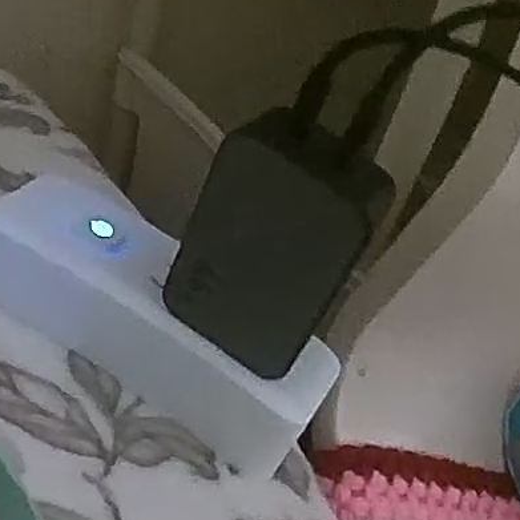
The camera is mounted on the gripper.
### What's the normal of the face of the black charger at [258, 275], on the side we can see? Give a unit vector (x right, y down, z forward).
(-0.36, 0.42, -0.84)

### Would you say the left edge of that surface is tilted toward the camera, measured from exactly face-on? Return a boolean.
False

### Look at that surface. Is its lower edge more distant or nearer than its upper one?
More distant

